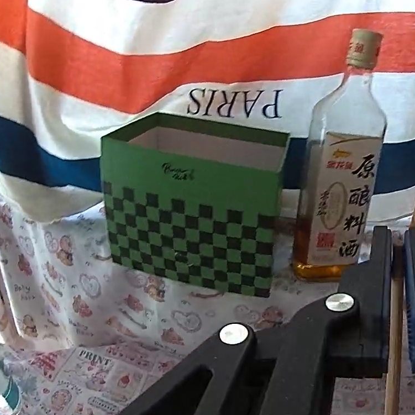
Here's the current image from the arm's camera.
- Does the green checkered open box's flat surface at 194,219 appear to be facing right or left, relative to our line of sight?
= left
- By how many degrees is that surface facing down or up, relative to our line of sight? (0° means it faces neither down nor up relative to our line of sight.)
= 29 degrees down
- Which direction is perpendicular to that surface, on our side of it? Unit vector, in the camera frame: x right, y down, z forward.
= (-0.29, 0.44, -0.85)
